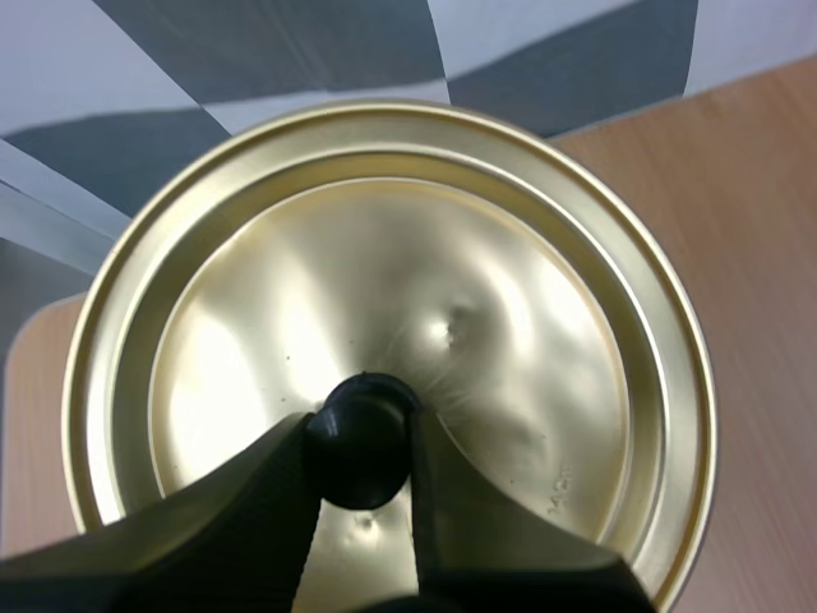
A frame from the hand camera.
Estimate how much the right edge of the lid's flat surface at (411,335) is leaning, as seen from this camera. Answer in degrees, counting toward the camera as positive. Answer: 5
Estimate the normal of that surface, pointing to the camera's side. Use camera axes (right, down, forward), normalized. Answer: x=-0.09, y=-0.04, z=-1.00
